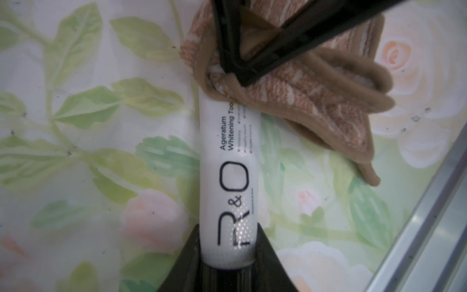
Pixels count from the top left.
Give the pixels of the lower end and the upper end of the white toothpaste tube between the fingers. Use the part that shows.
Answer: 229,269 and 233,90
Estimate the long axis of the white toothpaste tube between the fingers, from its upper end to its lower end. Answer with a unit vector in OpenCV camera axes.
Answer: [-0.02, 0.96, -0.29]
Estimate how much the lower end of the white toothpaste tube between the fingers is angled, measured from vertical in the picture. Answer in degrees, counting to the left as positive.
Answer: 1
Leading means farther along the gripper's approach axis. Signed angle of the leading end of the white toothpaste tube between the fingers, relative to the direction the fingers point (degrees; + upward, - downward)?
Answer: 45
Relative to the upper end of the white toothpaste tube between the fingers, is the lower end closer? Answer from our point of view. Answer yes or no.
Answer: yes
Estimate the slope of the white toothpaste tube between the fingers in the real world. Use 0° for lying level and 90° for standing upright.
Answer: 10°
